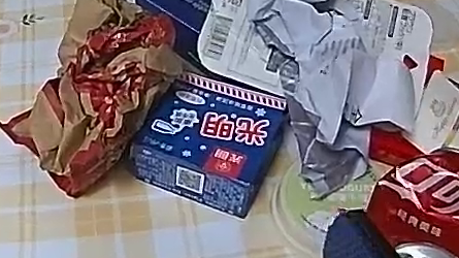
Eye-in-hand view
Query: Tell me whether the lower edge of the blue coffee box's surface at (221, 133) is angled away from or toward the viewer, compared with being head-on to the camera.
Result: Toward the viewer.
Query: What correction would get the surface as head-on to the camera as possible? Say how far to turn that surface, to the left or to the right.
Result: Turn it to the left by 6 degrees.
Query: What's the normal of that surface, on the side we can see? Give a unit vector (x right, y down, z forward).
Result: (0.09, -0.66, -0.74)
